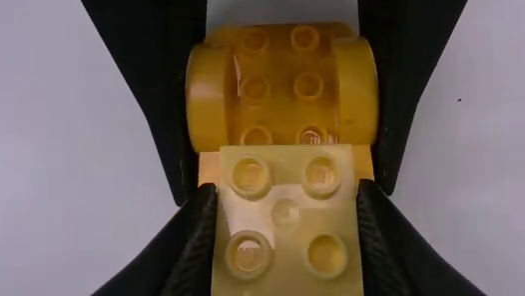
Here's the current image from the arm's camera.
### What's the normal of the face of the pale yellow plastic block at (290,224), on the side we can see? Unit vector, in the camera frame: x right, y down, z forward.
[-0.09, -0.14, -0.99]

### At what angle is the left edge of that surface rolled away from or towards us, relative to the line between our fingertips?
1° away.

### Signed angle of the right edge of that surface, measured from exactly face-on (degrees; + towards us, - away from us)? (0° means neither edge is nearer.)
1

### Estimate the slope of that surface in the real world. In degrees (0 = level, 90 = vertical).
8°.

